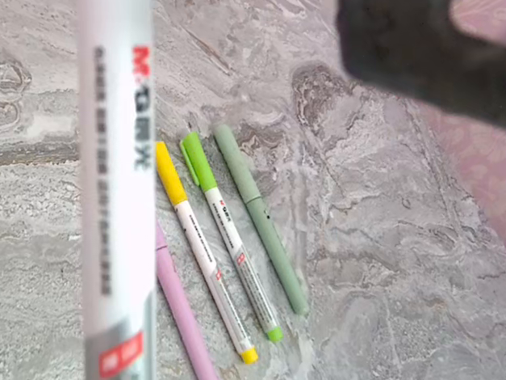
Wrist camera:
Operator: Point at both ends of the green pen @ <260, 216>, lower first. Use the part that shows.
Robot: <305, 315> and <218, 124>
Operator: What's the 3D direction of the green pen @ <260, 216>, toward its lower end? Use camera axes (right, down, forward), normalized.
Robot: x=0.43, y=0.90, z=-0.13
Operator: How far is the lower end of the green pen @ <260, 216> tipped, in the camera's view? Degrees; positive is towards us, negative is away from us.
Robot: 5
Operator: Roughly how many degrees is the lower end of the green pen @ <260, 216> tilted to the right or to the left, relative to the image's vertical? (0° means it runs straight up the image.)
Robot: 25° right
